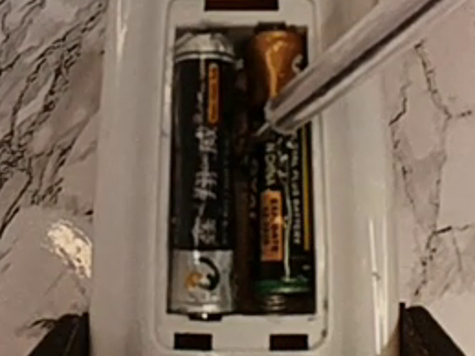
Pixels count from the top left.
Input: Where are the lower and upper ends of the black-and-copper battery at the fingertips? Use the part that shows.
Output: (198, 318) and (204, 32)
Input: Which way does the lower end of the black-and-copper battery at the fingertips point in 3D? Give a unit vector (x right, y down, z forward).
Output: (-0.01, 0.98, -0.18)
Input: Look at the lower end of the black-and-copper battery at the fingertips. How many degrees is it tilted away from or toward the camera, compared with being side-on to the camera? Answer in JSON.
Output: {"direction": "toward", "degrees": 11}
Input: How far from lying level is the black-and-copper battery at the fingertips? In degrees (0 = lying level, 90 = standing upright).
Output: 12°.
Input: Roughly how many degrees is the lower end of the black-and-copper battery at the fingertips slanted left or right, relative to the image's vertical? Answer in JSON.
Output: {"direction": "left", "degrees": 1}
